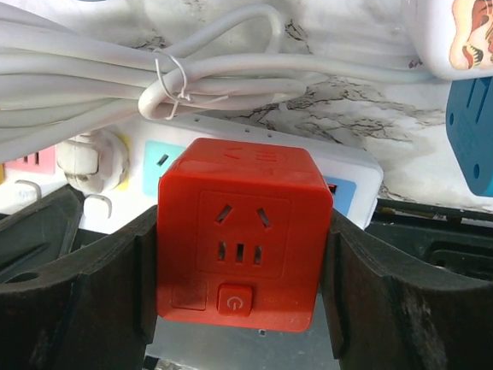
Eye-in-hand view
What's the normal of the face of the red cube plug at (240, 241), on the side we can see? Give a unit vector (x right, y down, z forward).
(-0.06, 0.30, -0.95)

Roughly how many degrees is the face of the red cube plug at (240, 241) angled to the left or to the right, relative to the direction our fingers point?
to the left by 2 degrees

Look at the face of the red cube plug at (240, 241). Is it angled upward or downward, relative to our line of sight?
downward

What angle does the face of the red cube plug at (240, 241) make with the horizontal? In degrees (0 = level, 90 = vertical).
27 degrees

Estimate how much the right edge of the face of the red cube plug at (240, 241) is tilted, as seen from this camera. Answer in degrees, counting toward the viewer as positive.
5

